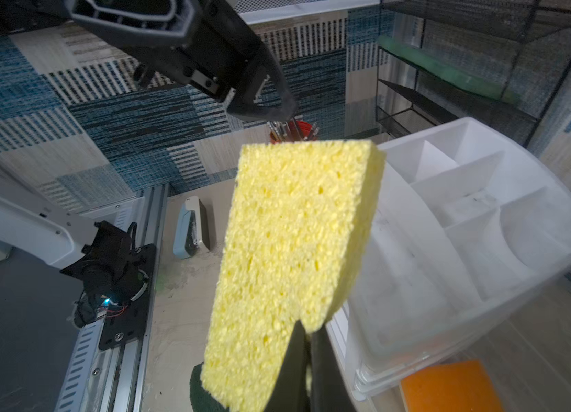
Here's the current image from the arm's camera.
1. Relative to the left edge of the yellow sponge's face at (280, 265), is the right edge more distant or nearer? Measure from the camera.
Nearer
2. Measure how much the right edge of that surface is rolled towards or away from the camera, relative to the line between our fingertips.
Towards the camera by 34°
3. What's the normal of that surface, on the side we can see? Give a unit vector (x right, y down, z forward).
[-0.65, -0.13, -0.75]
